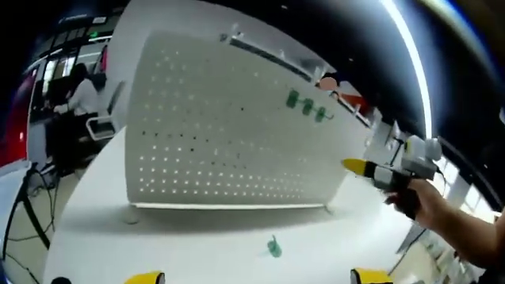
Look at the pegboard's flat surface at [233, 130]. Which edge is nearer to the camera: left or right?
The left edge.
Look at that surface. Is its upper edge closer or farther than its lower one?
Closer.
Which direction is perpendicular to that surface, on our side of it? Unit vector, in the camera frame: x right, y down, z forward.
x=0.39, y=0.36, z=-0.85
